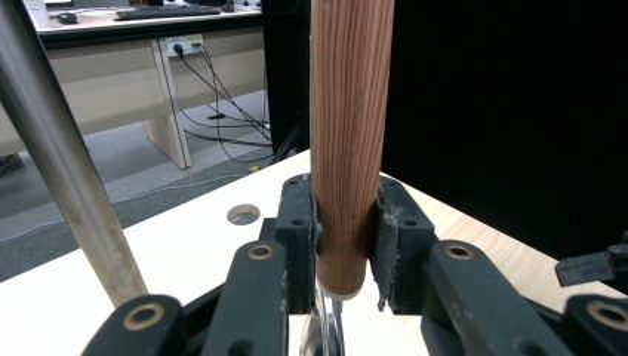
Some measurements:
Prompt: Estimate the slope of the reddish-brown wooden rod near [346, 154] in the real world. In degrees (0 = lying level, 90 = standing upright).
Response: 83 degrees

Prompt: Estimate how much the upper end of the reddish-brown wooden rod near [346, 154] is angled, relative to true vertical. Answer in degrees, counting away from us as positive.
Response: 6

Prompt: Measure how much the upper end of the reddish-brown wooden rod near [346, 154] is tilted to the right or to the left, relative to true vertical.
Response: left by 4 degrees

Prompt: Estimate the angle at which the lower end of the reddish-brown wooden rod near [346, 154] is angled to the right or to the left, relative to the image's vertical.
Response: left by 2 degrees

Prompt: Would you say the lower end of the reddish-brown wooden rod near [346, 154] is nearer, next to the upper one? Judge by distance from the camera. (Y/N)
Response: N

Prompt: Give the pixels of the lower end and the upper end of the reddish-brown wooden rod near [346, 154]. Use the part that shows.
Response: [341, 299] and [351, 0]

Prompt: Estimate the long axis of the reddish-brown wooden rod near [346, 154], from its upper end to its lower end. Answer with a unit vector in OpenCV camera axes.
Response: (0.01, 0.90, 0.43)

